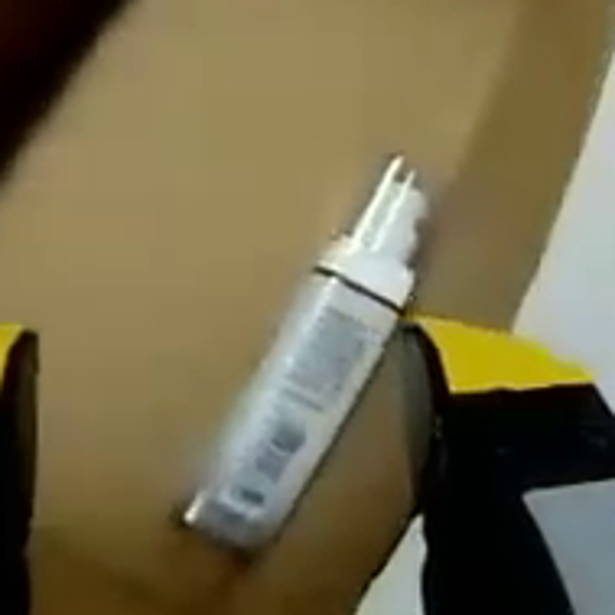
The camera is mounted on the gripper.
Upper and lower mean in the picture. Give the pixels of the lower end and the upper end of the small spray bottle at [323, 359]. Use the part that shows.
[216, 540] and [418, 168]
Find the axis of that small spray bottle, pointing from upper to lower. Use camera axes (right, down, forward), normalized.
[-0.45, 0.88, -0.16]
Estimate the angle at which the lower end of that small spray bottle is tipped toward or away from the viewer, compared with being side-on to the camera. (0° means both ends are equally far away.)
Toward by 6°.
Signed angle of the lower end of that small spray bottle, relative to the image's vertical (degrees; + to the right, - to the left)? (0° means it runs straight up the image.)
-28
